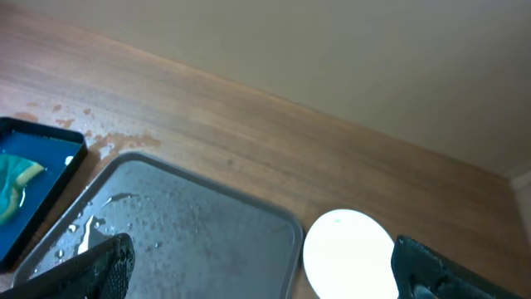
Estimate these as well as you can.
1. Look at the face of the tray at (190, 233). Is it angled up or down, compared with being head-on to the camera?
Up
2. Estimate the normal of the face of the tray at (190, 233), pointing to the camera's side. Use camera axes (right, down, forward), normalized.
x=0.17, y=-0.59, z=-0.79
